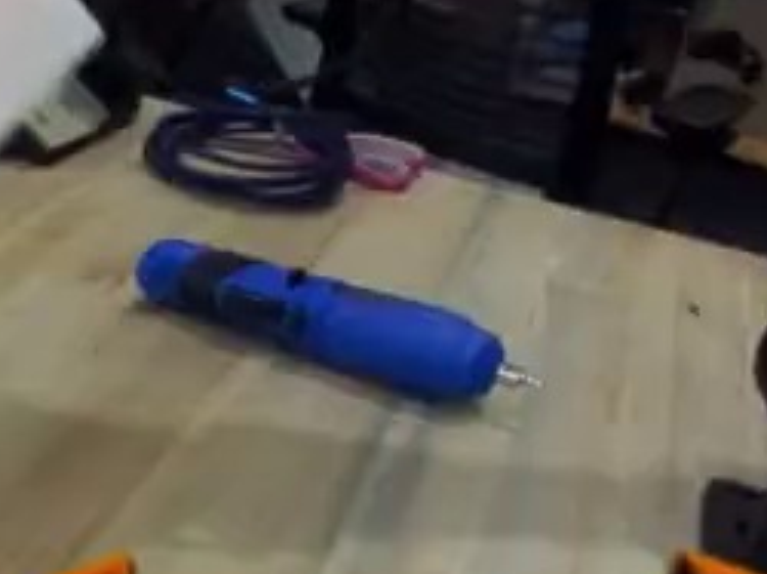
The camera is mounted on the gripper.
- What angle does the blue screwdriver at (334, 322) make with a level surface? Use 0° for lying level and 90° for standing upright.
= 1°
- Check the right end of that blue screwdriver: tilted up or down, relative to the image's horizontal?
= down
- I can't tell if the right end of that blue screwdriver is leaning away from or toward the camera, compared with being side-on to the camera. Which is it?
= toward
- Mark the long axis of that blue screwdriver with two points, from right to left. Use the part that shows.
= (537, 388) and (139, 259)
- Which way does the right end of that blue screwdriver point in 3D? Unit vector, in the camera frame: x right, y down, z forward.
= [0.93, 0.31, -0.18]
